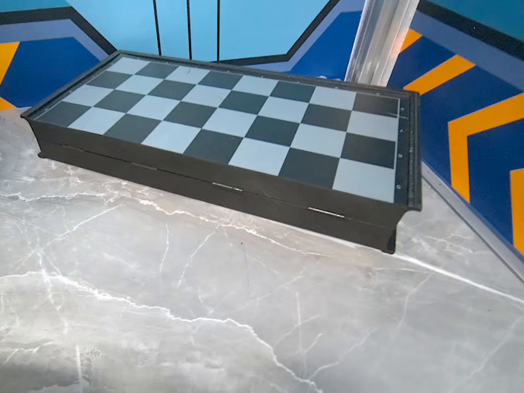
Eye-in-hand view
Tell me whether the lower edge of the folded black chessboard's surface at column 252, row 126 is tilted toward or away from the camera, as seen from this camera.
toward
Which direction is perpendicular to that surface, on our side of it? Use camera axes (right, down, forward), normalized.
(0.10, -0.78, -0.62)
